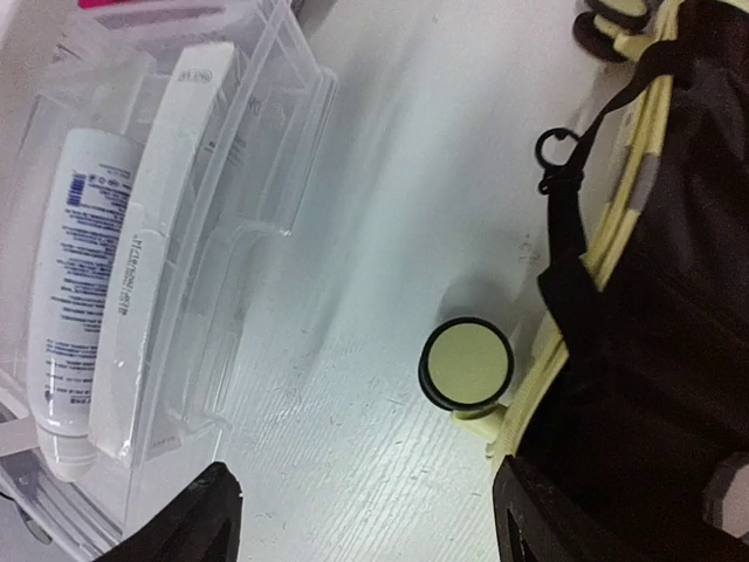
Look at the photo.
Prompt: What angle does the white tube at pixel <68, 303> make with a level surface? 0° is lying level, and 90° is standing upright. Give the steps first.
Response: Ends: lower <58, 480>; upper <111, 133>
Axis, upper to lower (right, down, forward): [-0.23, 0.97, -0.03]
Up: [-0.18, -0.06, -0.98]
Result: 1°

